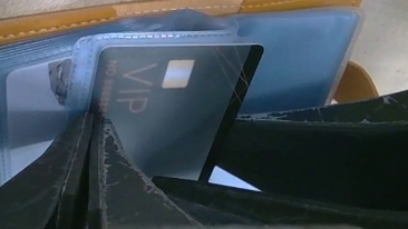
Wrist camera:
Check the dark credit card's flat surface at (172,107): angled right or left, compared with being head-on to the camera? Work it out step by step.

Normal (right, down, forward): x=0.45, y=0.61, z=-0.65
Result: right

